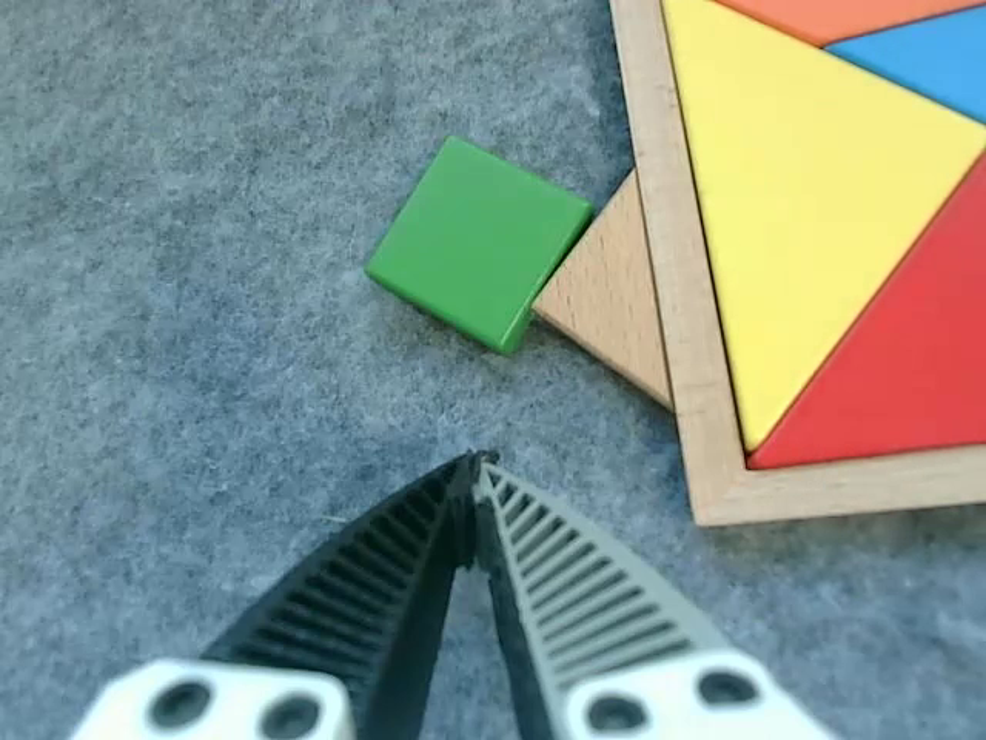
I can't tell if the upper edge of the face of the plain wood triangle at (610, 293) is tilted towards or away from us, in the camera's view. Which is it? Away
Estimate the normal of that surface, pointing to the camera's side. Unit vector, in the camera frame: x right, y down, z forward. (-0.21, -0.16, -0.96)
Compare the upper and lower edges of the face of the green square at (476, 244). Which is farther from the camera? Upper
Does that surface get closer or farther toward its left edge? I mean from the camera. Farther
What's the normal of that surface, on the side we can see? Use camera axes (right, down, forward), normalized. (-0.23, -0.16, -0.96)
